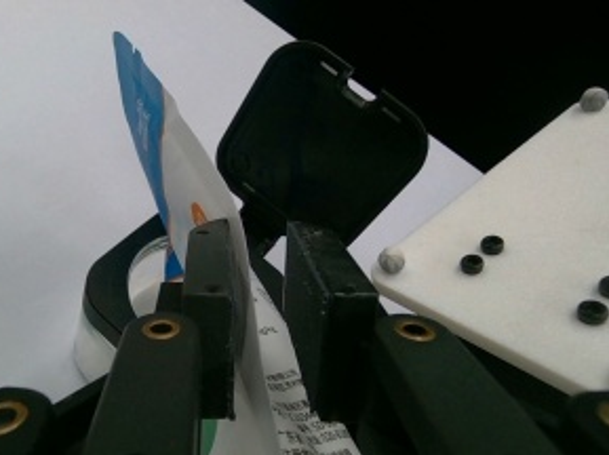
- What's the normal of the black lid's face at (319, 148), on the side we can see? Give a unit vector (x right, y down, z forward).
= x=-0.32, y=0.37, z=-0.87
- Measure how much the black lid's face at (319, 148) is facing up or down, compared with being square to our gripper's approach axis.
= 10° down
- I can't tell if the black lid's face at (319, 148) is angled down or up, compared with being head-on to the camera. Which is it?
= down
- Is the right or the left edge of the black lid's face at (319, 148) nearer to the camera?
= right
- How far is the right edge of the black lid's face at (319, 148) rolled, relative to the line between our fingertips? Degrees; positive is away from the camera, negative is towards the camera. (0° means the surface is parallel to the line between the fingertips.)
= -29
